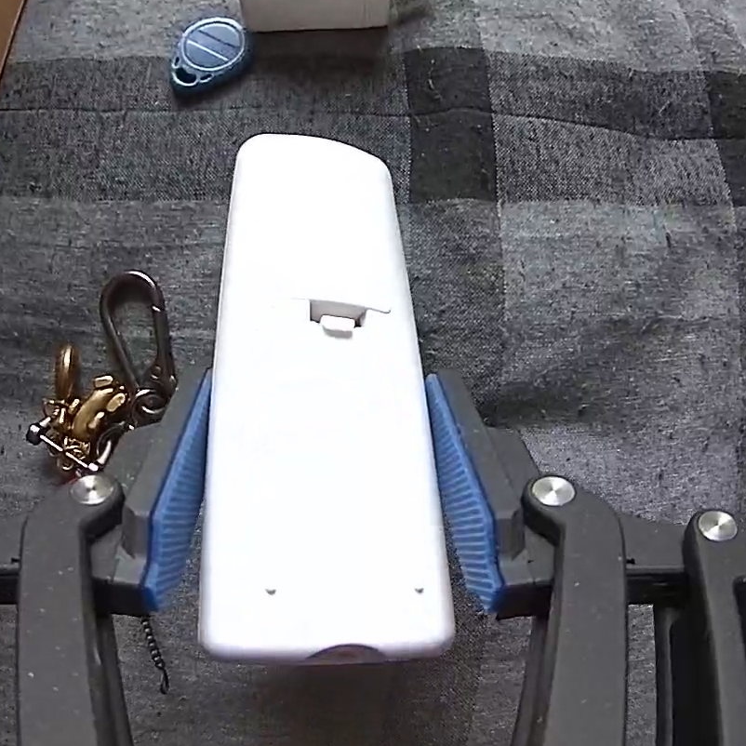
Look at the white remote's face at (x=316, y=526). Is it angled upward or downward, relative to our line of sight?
up
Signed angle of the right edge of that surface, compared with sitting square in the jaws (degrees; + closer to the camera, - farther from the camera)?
-3
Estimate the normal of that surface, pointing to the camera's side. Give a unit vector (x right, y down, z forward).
(0.12, -0.51, -0.85)
